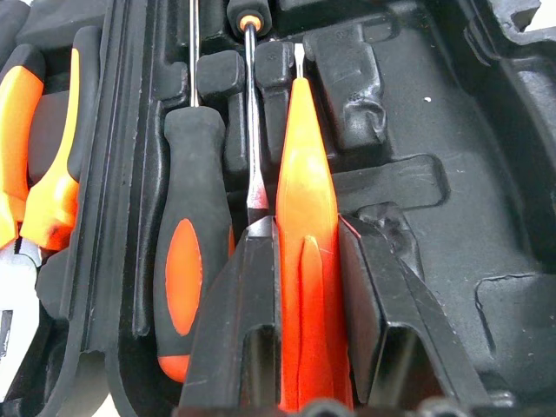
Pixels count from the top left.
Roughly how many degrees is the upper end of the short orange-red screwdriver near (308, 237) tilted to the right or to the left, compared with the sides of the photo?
3° left
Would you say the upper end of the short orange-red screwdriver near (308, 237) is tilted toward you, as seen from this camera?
nope
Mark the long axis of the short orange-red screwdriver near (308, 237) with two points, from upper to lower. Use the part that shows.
(298, 76) and (318, 410)
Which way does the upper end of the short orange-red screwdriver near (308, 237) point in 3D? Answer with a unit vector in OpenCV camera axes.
(-0.03, -0.93, 0.37)
